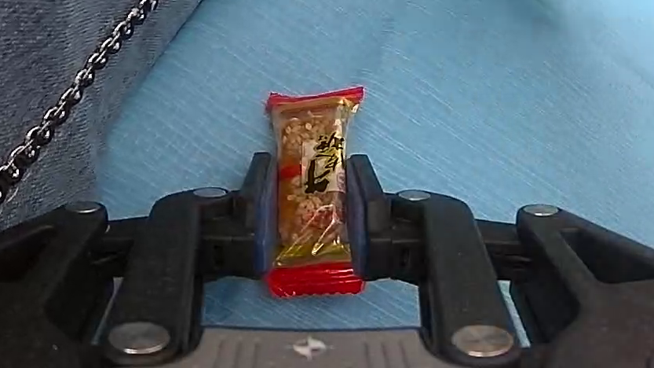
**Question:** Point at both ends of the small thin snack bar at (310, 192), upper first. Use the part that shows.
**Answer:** (309, 87) and (312, 297)

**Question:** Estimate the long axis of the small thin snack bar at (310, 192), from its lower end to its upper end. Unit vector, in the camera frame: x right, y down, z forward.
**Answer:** (-0.03, -0.95, 0.32)

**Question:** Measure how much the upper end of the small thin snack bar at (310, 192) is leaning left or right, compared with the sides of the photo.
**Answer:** 1° left

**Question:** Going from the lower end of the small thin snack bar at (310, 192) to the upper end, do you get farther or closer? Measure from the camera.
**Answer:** farther

